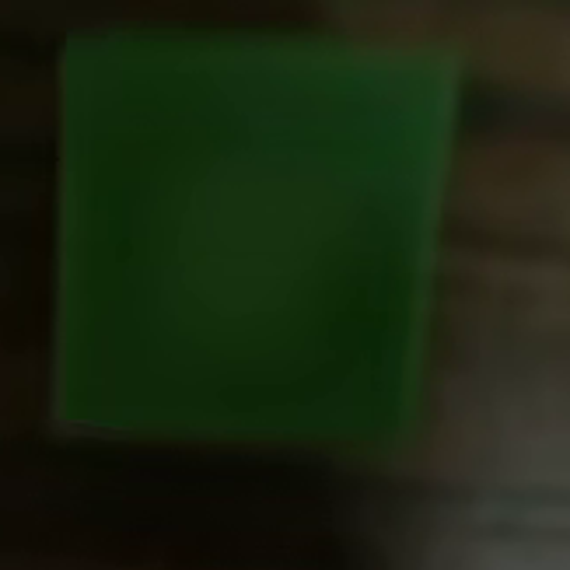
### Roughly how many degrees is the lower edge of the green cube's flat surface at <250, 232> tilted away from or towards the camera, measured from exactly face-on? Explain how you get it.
Normal (right, down, forward): x=0.14, y=0.07, z=-0.99
Result: 2 degrees away

